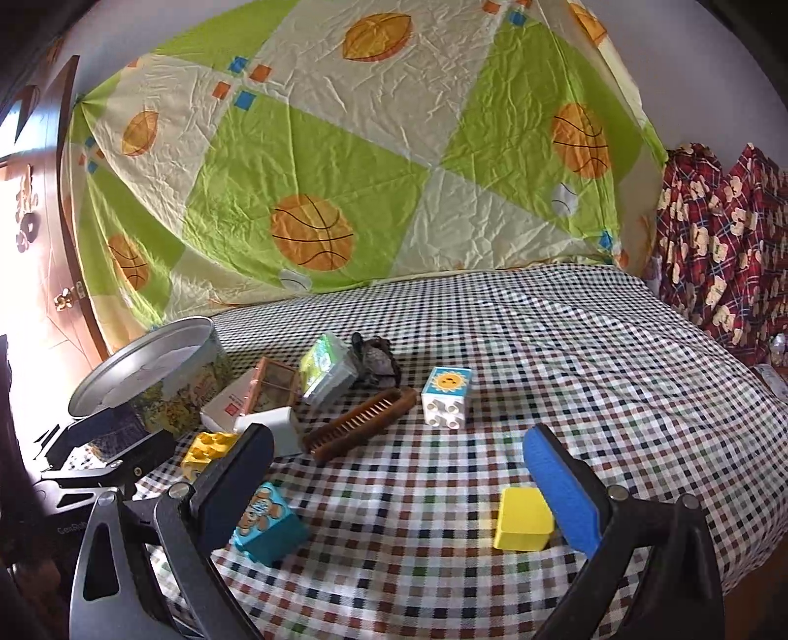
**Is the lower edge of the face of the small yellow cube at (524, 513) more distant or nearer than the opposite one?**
nearer

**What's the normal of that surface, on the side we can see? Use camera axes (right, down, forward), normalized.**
[-0.16, -0.91, -0.39]

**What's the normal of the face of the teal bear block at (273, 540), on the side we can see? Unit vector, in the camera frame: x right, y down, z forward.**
[0.69, 0.14, -0.71]

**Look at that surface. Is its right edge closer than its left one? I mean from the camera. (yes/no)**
no

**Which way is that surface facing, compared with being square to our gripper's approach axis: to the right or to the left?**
right

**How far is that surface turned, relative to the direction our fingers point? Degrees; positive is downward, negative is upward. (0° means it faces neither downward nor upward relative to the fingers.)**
0

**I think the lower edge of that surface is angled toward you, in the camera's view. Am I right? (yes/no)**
no

